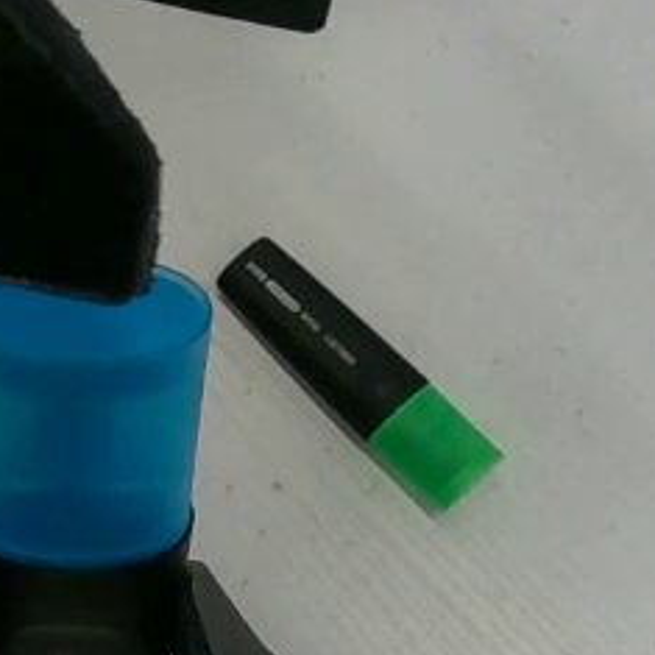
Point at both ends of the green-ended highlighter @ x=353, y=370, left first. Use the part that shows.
x=237, y=257 and x=472, y=487
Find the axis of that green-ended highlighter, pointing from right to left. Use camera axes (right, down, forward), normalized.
(-0.69, -0.68, 0.23)
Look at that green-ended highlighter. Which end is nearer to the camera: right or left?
Right.
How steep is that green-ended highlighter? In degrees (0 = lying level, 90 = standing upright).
3°.
